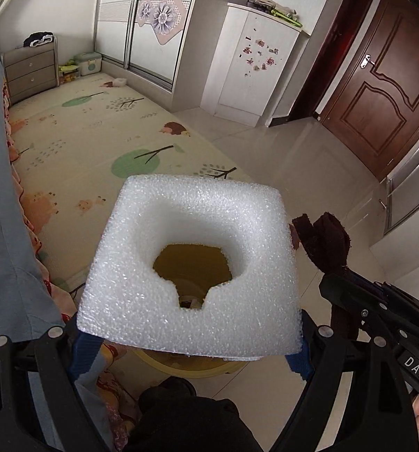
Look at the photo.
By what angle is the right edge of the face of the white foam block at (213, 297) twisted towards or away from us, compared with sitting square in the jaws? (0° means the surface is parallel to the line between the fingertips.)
2° away from us
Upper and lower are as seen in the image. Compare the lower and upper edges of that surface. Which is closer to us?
the lower edge
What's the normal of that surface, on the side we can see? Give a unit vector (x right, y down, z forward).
[0.12, -0.61, -0.79]
